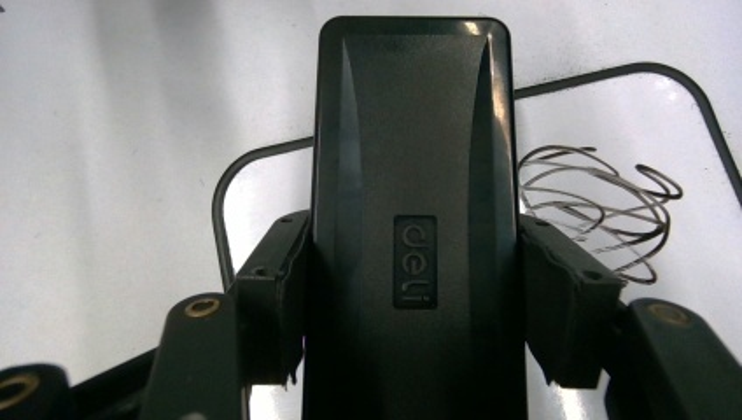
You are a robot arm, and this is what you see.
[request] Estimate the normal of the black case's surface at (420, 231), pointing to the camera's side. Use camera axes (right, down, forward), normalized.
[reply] [-0.03, -0.16, -0.99]
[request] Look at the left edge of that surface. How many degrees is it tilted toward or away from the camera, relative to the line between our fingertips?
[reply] 2 deg away
